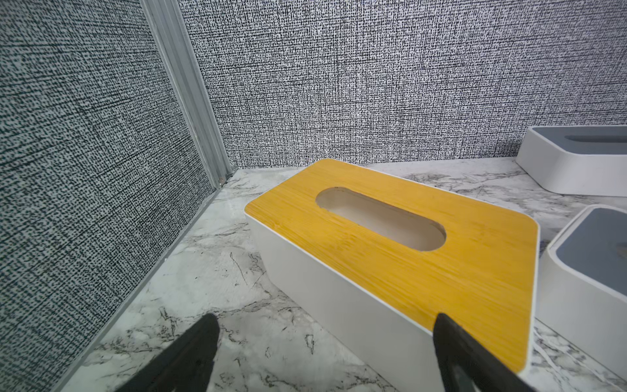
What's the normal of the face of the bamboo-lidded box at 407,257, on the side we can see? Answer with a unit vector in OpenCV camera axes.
x=-0.10, y=-0.82, z=-0.56
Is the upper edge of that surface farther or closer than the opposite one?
Farther.
